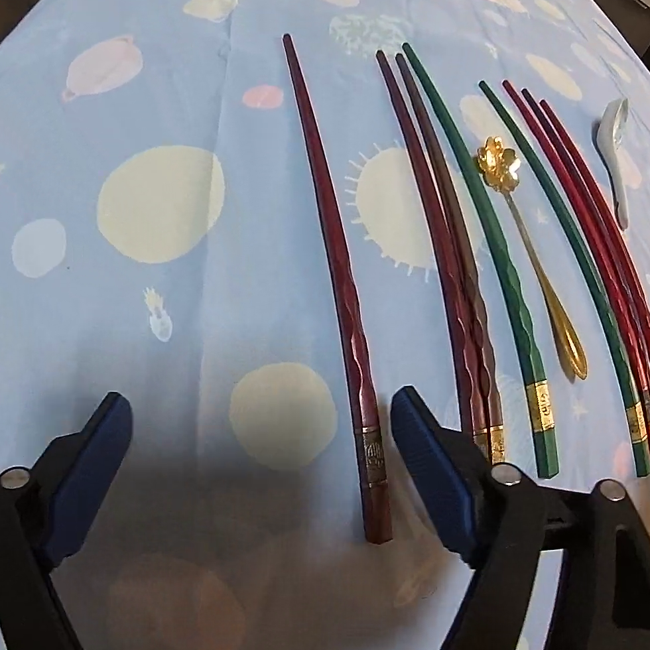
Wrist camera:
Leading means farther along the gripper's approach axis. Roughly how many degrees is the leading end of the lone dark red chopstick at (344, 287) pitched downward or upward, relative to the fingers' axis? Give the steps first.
Ends: upper (285, 34); lower (379, 544)
Axis, lower to upper (right, down, forward): (-0.15, -0.95, 0.26)
Fingers: (-0.16, -0.36, 0.92)
Result: 53° up
